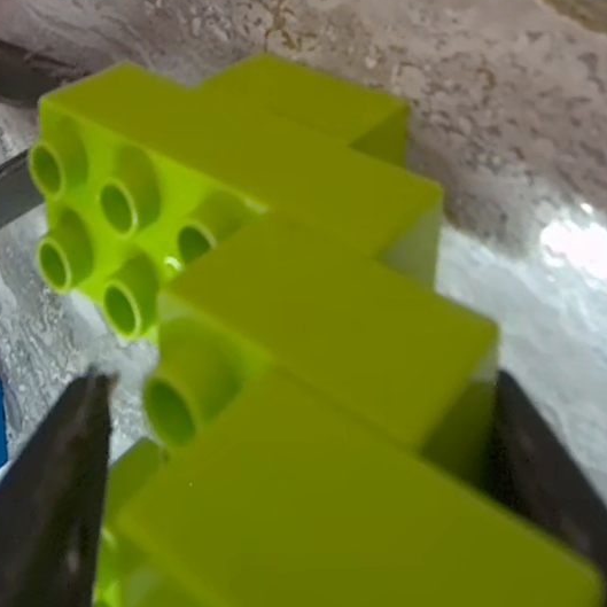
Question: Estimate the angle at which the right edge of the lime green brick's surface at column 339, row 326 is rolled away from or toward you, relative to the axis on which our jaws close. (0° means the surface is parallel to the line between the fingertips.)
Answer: 2° toward

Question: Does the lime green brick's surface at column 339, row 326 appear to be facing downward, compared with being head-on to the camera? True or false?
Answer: false

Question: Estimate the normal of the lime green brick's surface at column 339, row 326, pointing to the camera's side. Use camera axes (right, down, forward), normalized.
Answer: (-0.02, -0.66, -0.75)

